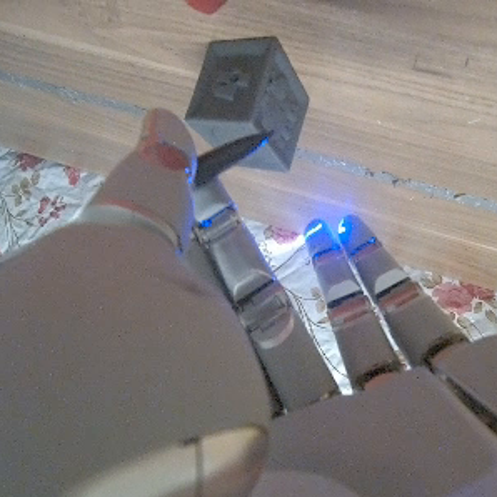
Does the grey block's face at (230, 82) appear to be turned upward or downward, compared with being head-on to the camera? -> upward
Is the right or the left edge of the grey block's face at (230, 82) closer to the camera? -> the right edge
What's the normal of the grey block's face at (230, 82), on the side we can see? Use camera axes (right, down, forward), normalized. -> (-0.51, -0.30, -0.80)
